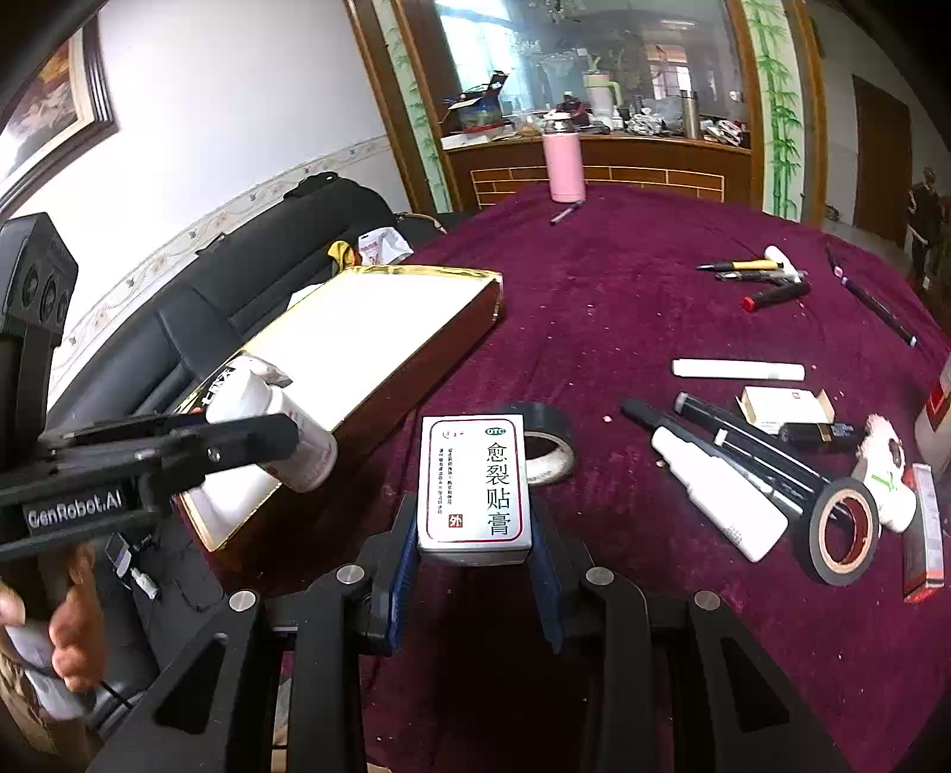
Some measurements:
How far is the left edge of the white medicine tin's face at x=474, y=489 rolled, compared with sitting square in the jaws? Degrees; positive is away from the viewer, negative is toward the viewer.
4
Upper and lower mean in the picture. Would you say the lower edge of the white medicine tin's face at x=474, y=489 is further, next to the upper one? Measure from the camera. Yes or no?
No
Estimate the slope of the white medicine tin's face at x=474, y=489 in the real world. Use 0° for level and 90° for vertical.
14 degrees
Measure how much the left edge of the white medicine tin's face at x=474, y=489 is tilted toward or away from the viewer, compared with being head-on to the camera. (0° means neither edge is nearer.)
4 degrees away
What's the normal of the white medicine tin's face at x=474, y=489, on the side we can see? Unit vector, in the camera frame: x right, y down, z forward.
(-0.06, -0.59, -0.81)
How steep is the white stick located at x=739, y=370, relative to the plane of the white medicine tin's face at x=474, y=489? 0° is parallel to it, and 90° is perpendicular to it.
12 degrees
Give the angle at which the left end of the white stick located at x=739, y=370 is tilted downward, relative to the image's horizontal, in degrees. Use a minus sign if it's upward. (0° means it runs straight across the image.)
-2
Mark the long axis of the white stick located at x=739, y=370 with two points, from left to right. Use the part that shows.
x=671, y=367 and x=805, y=373
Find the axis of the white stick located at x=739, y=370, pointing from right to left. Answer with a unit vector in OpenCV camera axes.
(-0.95, 0.01, 0.31)
